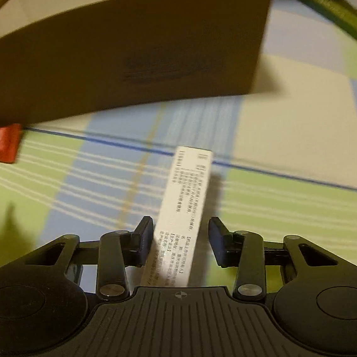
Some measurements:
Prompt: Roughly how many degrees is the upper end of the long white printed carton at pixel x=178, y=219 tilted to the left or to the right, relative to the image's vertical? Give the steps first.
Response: Ends: upper x=193, y=147; lower x=163, y=290
Result: 12° right.

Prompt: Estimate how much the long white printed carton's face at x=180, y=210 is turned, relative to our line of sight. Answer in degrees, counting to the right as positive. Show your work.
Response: Normal (right, down, forward): [-0.02, -0.41, -0.91]
Result: -1

